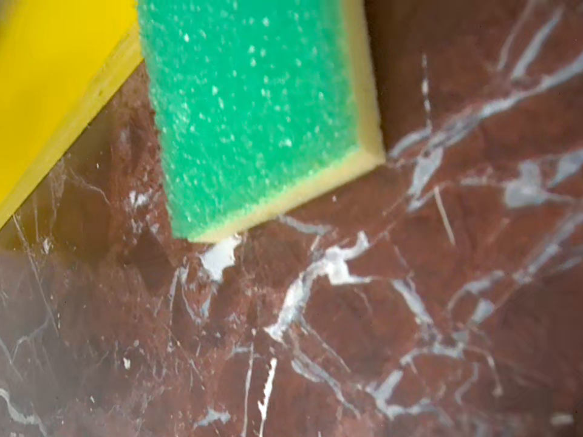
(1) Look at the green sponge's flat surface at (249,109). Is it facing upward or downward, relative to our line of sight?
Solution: Up
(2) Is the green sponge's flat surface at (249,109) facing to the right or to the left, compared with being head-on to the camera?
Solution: Left
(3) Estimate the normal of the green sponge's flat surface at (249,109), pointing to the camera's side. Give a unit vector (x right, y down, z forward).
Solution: x=-0.61, y=-0.12, z=-0.78
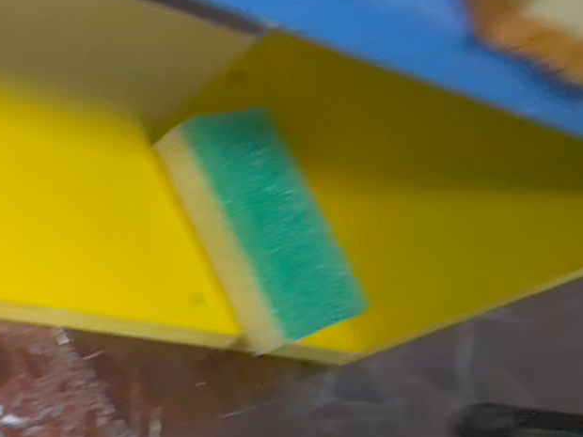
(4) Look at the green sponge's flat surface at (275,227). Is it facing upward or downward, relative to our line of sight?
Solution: Up
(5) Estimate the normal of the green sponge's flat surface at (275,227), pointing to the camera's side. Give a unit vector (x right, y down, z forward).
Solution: x=0.79, y=-0.44, z=-0.43
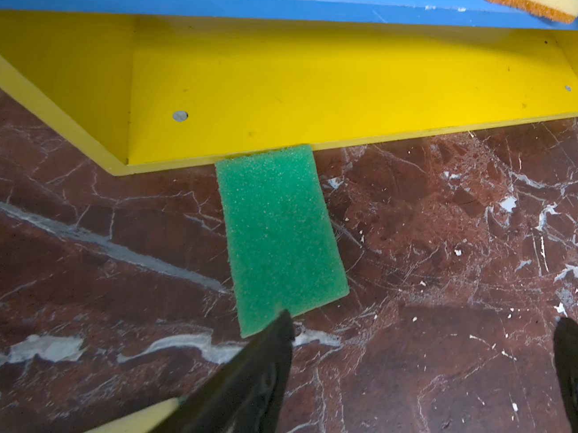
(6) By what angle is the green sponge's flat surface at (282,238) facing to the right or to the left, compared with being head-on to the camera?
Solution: Left by 5 deg
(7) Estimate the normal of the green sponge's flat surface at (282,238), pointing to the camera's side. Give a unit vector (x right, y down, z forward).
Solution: x=-0.06, y=-0.32, z=-0.94
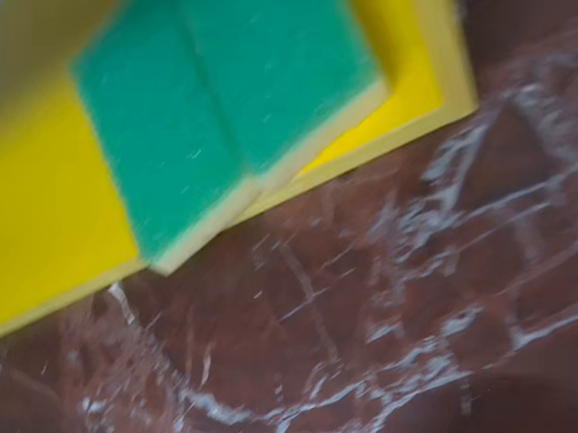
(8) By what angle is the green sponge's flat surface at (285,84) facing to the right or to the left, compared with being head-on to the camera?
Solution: Left by 33 deg
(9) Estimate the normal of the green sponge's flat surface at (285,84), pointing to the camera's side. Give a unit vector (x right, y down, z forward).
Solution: x=-0.49, y=-0.29, z=-0.82
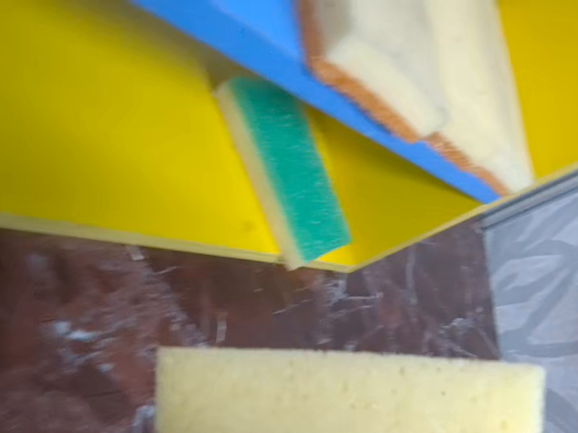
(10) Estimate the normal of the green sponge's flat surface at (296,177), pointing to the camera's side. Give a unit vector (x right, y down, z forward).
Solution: x=0.70, y=-0.37, z=-0.61
